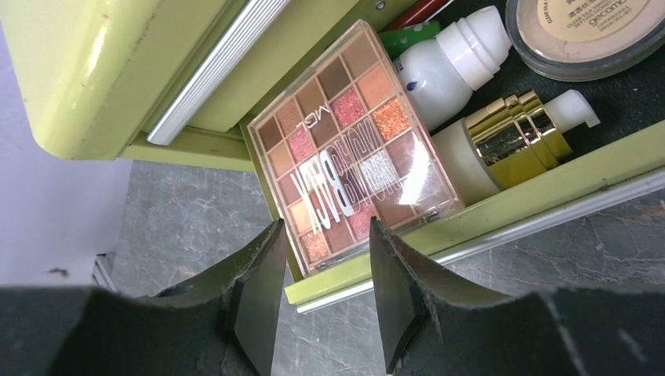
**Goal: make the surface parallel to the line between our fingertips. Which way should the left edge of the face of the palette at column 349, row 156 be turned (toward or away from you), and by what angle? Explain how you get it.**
Normal (right, down, forward): x=-0.59, y=0.03, z=-0.81
Line between the fingertips: x=1.00, y=0.00, z=0.00
Result: Turn it toward me by 36°

